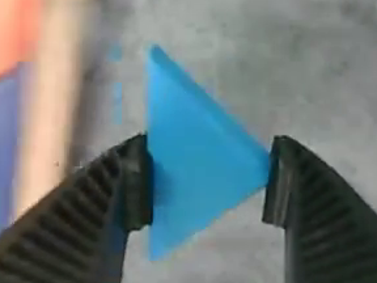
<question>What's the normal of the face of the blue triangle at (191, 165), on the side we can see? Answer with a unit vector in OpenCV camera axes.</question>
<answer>x=-0.14, y=0.44, z=-0.89</answer>
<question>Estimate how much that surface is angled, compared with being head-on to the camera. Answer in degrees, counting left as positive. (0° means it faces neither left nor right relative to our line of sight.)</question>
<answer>9</answer>
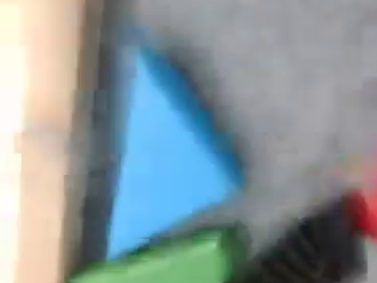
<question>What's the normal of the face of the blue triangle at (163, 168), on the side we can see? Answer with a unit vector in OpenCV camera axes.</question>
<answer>x=-0.29, y=0.40, z=-0.87</answer>
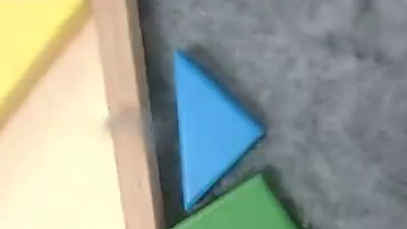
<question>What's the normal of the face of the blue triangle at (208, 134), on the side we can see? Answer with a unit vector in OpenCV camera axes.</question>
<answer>x=-0.24, y=0.05, z=-0.97</answer>
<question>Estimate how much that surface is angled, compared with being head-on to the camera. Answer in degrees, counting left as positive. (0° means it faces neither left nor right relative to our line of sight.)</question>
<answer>13</answer>
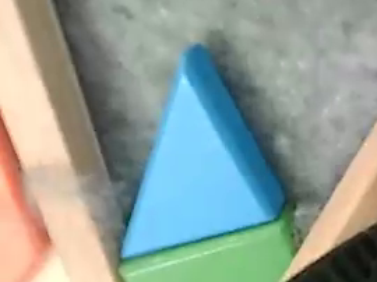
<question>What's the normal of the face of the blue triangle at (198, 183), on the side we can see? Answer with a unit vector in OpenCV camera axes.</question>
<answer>x=-0.38, y=0.45, z=-0.81</answer>
